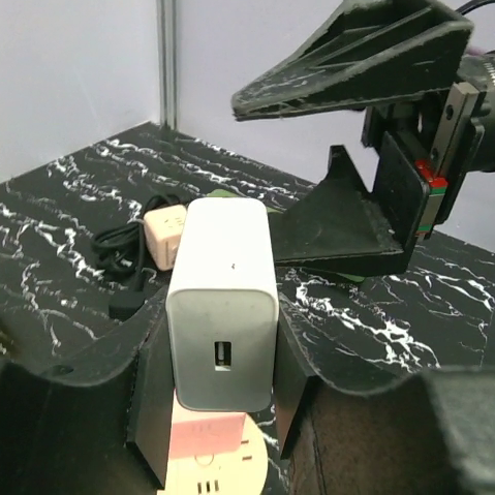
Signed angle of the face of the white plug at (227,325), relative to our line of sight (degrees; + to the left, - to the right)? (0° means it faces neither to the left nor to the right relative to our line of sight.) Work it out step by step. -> Normal (right, down, forward): (0.00, 0.40, -0.92)
Result: 3
